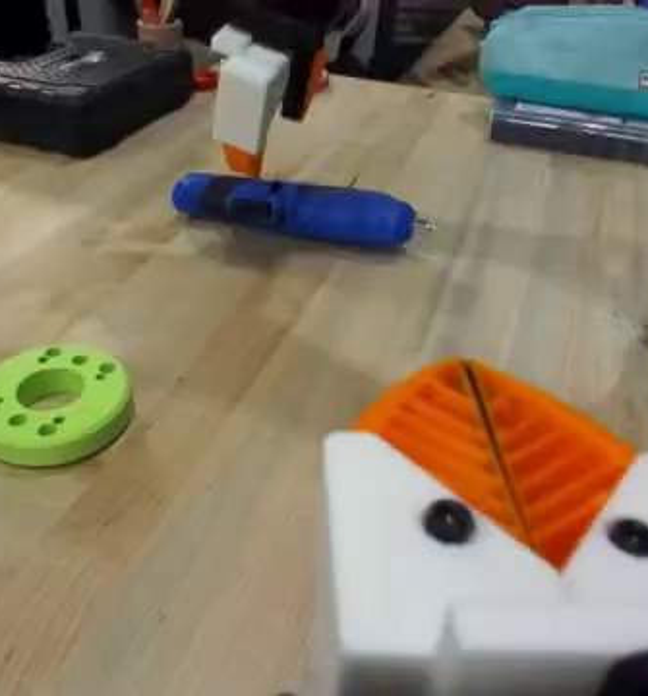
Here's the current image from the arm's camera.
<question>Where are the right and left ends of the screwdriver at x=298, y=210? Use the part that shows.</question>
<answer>x=423, y=229 and x=173, y=190</answer>
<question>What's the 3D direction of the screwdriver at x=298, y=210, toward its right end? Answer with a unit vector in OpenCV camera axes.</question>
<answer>(0.95, 0.20, -0.24)</answer>
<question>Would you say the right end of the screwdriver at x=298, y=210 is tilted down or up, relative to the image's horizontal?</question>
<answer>down</answer>
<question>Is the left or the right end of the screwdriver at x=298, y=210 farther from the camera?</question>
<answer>left</answer>
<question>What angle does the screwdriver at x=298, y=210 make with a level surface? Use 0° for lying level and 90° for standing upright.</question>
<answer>2°</answer>
